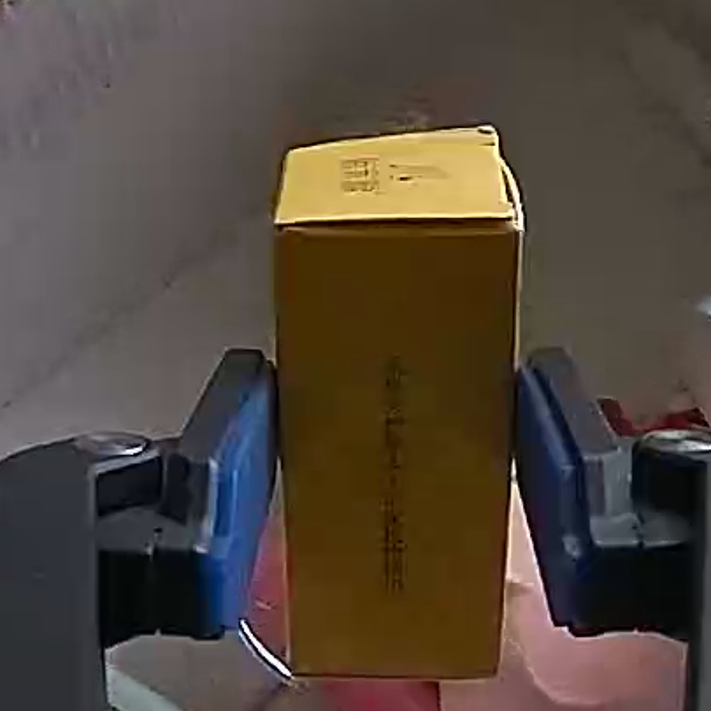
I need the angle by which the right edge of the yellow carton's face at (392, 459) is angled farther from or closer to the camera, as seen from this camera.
Closer by 4°
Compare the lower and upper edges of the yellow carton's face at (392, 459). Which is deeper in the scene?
Lower
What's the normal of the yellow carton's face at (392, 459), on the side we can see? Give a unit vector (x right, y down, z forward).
(-0.08, 0.38, -0.92)
